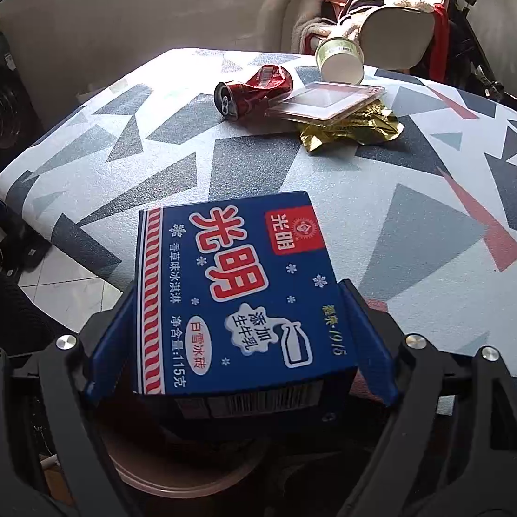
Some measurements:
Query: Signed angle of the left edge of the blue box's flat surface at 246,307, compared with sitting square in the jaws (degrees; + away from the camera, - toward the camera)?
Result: 0
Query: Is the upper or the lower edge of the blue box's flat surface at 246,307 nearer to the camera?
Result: the lower edge
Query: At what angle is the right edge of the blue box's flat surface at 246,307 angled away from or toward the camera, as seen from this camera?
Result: 1° away from the camera
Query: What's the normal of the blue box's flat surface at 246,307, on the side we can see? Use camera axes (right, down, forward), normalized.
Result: (0.05, -0.50, -0.86)
